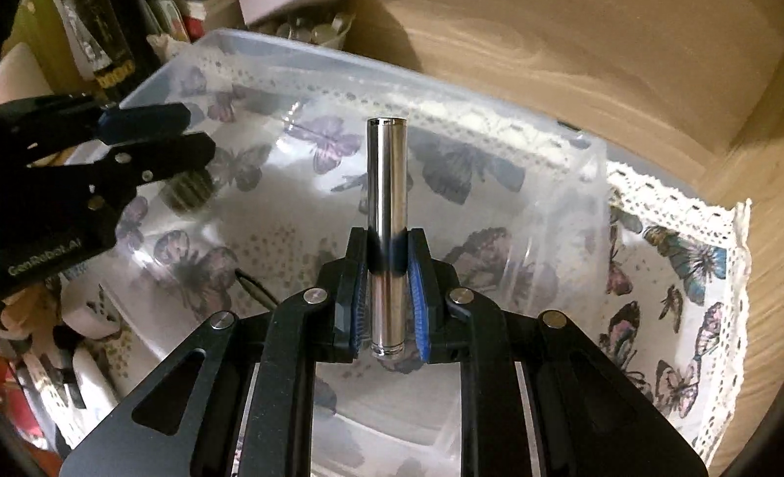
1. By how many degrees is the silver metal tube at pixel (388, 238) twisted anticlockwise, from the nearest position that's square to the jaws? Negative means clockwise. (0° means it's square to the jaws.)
1
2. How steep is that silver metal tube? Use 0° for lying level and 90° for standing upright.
36°
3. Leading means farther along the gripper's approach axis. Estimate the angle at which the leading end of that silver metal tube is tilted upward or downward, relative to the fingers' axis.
73° up
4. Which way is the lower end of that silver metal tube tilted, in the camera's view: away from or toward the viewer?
away
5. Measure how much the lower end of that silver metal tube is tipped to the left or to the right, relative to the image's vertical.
0°
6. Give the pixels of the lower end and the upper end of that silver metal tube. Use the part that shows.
(388, 358) and (387, 117)
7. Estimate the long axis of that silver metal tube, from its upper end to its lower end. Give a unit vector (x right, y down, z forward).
x=0.01, y=0.98, z=0.20
